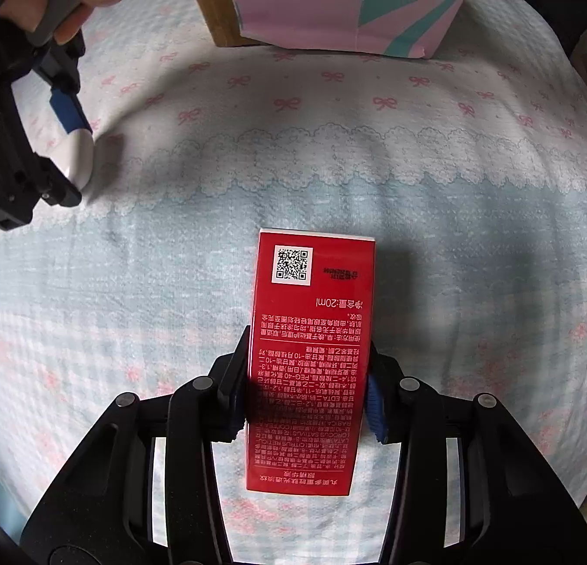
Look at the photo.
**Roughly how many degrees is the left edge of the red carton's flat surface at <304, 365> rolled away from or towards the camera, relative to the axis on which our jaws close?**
0 deg

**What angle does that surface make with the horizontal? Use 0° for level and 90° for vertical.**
6 deg

